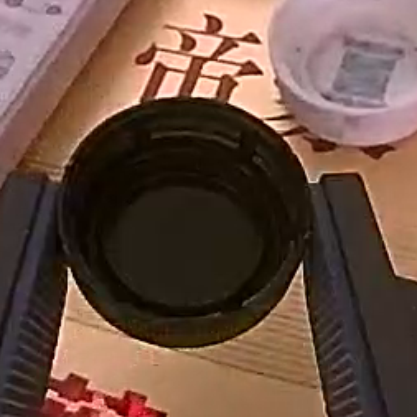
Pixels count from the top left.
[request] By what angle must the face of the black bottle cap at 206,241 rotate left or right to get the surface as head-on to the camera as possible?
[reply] Turn it 9 degrees right
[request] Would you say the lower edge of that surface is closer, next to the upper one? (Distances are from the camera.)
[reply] Yes
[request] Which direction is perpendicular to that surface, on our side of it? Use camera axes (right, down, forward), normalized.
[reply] (-0.16, -0.18, -0.97)
